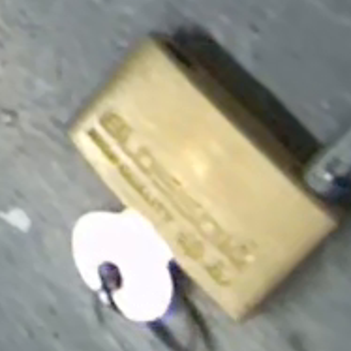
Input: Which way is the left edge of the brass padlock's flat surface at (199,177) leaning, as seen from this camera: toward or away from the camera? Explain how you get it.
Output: Normal (right, down, forward): (-0.39, 0.10, -0.91)
Result: Away from the camera
